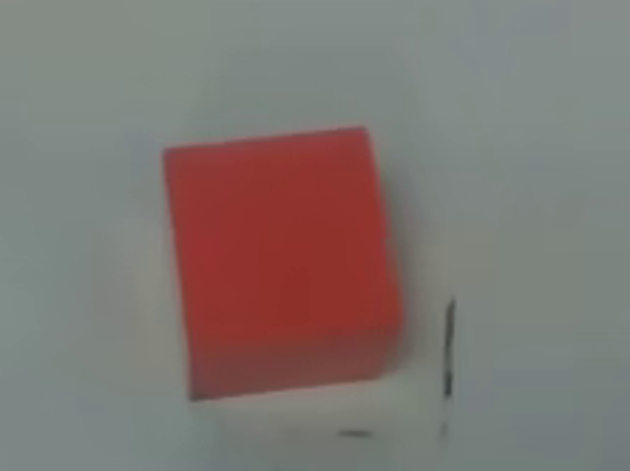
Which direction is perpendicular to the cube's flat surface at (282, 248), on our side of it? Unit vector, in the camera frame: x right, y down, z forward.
(0.09, -0.36, -0.93)

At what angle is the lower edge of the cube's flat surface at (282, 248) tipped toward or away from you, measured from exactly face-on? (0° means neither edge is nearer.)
toward by 21 degrees

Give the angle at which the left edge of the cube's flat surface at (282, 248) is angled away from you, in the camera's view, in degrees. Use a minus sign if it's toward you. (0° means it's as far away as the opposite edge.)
-5

